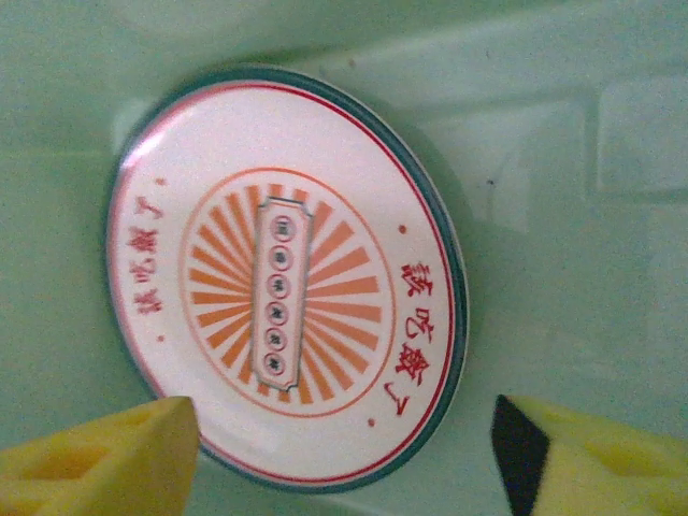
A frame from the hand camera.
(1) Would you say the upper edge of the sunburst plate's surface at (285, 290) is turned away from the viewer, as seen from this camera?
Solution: no
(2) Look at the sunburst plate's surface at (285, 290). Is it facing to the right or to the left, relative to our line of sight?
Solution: left
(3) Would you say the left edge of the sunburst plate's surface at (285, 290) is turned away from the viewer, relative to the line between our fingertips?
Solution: yes
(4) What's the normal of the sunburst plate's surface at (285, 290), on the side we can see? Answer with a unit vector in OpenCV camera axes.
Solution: [-0.41, 0.21, -0.89]
